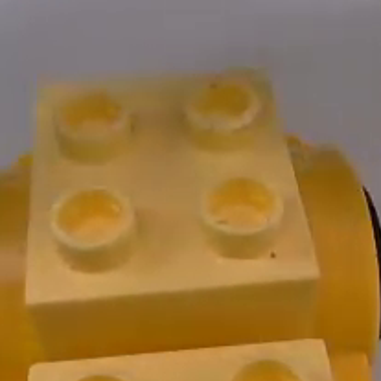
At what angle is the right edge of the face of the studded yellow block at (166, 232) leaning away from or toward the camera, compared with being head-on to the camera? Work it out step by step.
Normal (right, down, forward): [-0.05, -0.57, -0.82]
Result: 5° toward
